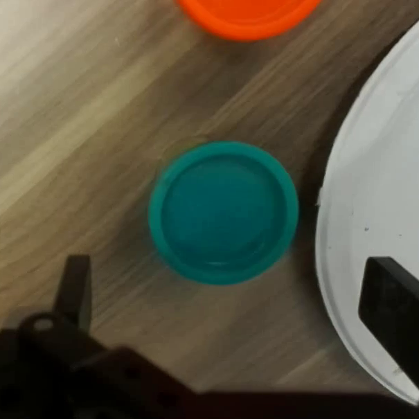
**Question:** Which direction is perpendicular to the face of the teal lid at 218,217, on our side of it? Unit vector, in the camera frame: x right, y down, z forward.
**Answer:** x=0.16, y=0.26, z=-0.95

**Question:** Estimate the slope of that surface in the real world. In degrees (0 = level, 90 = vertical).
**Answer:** 2°

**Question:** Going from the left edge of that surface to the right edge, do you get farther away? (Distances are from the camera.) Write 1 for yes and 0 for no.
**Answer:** 1

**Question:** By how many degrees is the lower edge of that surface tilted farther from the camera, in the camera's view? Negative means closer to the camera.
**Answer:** 16

